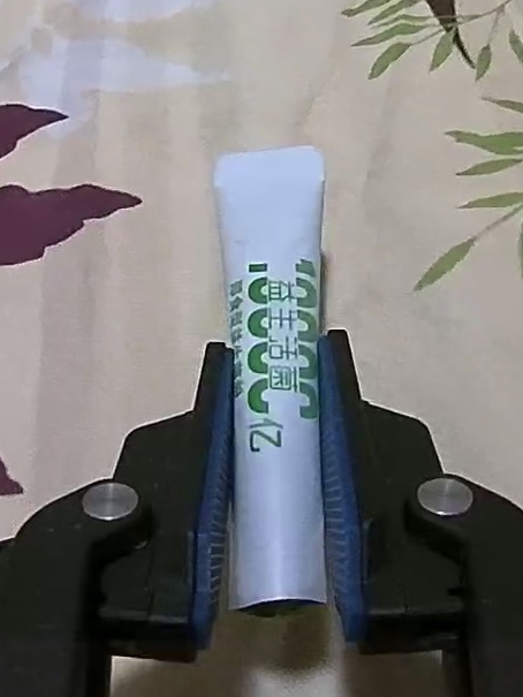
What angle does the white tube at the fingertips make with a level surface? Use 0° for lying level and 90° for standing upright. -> 4 deg
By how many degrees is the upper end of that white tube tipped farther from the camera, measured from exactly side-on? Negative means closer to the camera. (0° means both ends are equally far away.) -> 25
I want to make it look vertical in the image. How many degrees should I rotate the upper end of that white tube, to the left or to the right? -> turn it 1 deg right
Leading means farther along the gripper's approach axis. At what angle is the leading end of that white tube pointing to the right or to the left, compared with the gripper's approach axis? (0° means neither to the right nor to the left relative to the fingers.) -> 0 deg
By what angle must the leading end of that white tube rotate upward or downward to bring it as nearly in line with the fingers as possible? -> turn it 37 deg down
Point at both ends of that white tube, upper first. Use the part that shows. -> (274,148) and (279,608)
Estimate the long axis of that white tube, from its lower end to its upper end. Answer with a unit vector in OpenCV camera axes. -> x=0.00, y=-0.91, z=0.42
